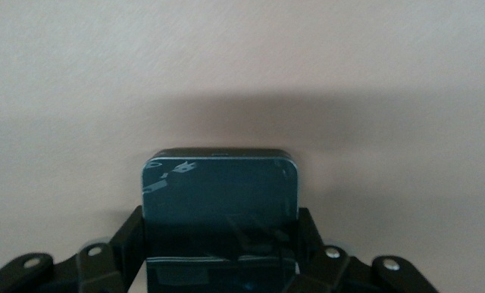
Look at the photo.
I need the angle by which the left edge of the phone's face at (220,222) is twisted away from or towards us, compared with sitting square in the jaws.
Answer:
0°
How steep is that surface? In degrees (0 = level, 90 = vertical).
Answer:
3°
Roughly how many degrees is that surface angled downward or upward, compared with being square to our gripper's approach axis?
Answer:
upward by 3°
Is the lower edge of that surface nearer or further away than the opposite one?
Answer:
further away
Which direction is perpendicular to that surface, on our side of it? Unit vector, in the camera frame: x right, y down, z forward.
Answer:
x=0.00, y=0.18, z=-0.98
